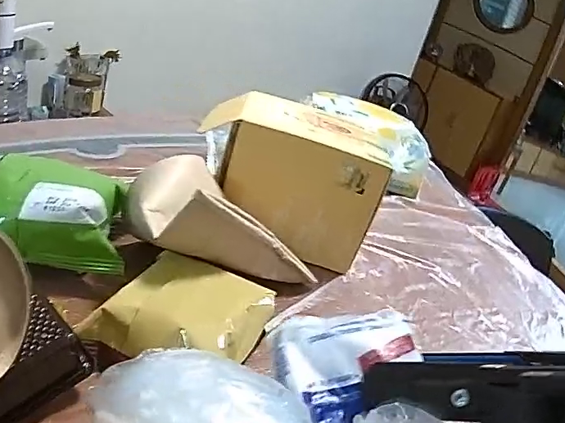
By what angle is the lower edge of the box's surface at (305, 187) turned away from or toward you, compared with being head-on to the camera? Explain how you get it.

Normal (right, down, forward): (-0.03, 0.42, -0.91)
Result: 22 degrees away

